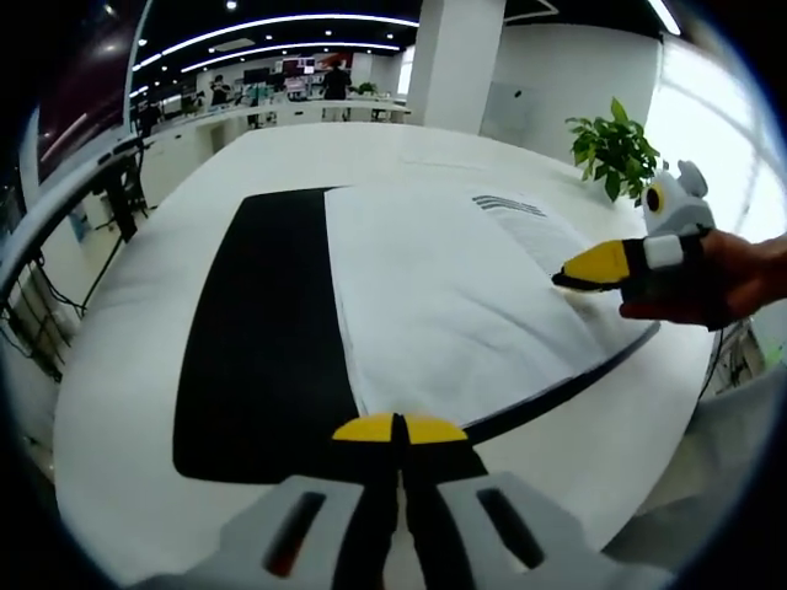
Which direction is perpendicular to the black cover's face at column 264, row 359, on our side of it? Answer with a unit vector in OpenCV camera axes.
[0.10, -0.70, -0.70]
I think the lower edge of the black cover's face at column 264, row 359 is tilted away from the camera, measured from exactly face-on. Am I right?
No.
